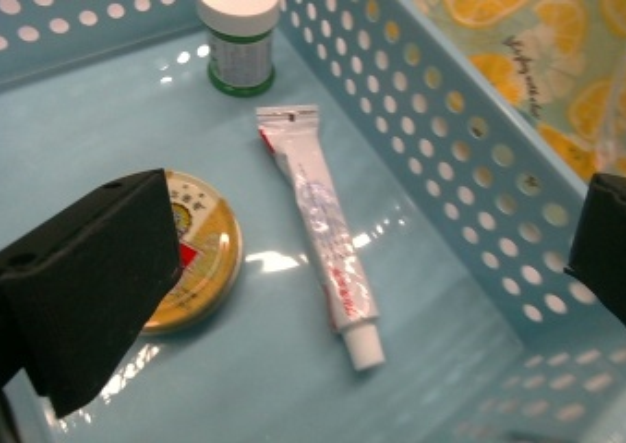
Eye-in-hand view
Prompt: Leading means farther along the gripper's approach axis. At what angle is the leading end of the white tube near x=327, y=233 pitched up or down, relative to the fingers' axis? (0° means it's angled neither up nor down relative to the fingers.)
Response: 46 degrees up.

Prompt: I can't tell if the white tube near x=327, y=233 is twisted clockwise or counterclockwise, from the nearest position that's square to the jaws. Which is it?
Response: Counterclockwise.

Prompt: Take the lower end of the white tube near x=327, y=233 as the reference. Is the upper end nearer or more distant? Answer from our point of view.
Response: More distant.

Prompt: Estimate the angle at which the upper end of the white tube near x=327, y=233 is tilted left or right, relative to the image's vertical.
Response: 19 degrees left.

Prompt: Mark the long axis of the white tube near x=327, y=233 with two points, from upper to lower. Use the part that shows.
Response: x=281, y=100 and x=374, y=366

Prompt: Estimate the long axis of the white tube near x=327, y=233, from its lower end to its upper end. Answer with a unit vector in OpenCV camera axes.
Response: (-0.29, -0.85, 0.45)

